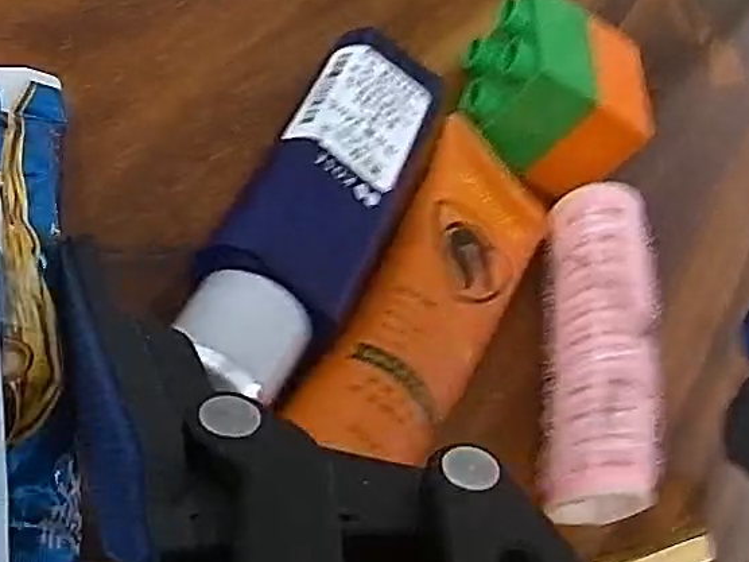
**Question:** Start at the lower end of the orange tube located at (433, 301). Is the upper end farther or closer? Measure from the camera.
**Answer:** Farther

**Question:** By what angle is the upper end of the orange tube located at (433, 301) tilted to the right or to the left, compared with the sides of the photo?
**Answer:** 27° to the right

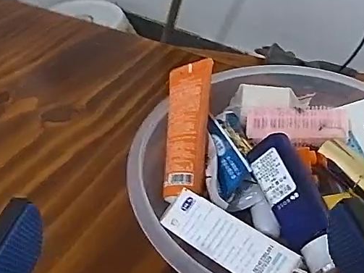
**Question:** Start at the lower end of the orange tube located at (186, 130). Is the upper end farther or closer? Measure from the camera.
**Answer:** Farther

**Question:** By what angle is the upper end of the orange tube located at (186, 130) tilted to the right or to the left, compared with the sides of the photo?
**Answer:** 4° to the right

